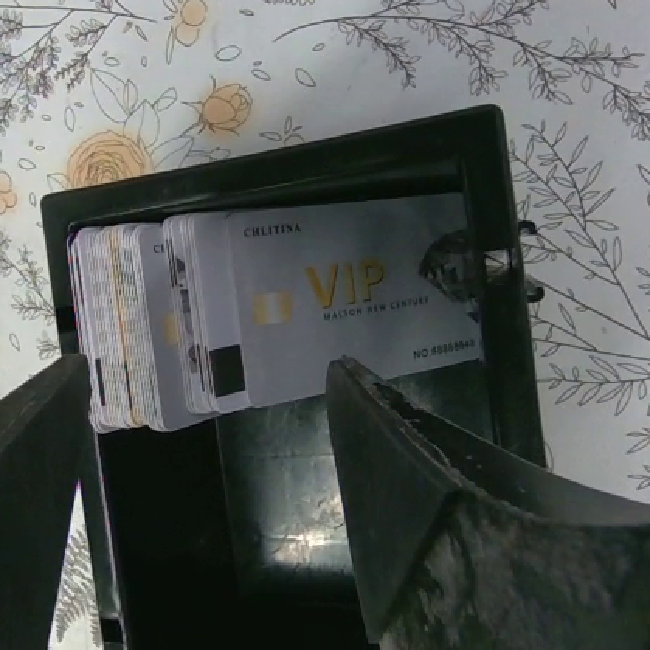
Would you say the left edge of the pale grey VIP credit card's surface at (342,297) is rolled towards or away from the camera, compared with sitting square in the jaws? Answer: towards the camera
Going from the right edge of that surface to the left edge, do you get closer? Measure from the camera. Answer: yes
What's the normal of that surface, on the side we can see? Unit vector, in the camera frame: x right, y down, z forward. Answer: x=0.54, y=0.02, z=-0.84
